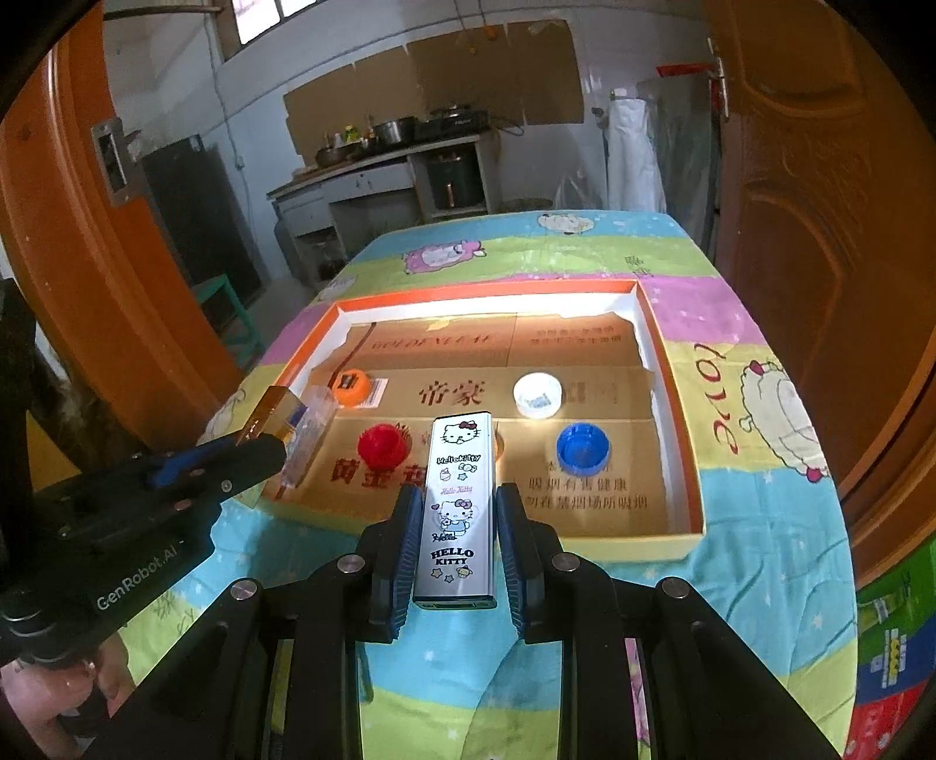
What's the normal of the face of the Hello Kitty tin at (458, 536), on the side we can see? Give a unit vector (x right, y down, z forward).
[-0.17, -0.65, -0.74]
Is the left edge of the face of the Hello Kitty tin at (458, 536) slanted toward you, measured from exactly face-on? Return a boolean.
false
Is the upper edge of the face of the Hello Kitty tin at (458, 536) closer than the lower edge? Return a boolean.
false
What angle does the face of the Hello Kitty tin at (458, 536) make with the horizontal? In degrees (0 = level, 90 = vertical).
7°
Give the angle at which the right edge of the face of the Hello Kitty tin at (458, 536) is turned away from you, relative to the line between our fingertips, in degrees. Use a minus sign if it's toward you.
-11
